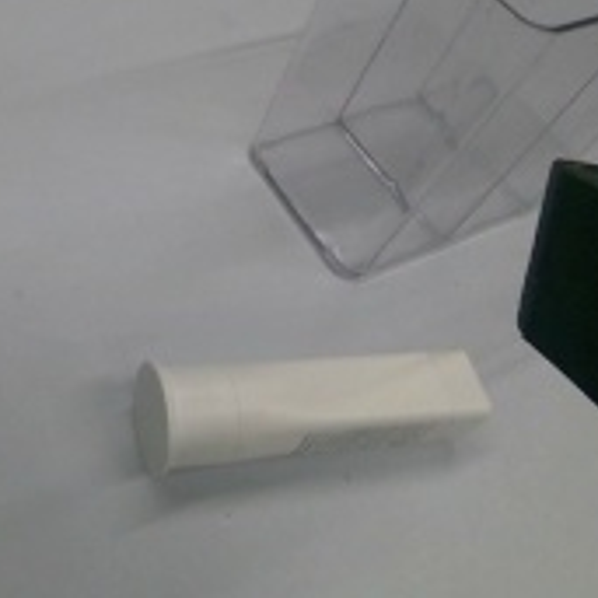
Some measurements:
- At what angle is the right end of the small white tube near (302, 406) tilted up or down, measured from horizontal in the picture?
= up by 8°
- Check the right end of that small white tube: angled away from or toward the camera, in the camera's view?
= away
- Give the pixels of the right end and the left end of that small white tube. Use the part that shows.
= (485, 380) and (133, 429)
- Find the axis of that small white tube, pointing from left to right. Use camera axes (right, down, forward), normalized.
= x=0.86, y=-0.10, z=0.51
